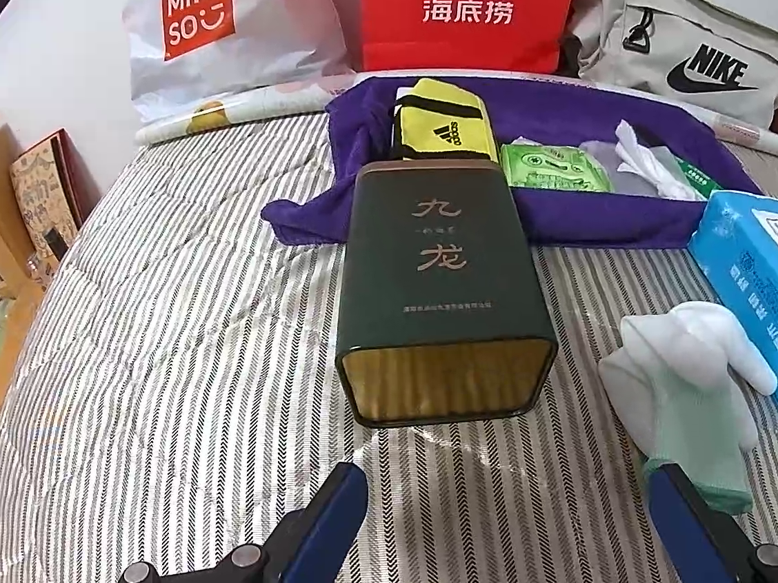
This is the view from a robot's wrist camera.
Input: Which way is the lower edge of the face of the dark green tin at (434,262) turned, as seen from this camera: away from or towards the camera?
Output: Towards
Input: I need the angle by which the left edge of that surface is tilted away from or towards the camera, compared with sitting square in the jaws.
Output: 7° towards
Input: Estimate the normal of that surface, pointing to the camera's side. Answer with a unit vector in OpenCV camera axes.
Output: [-0.08, -0.67, -0.73]
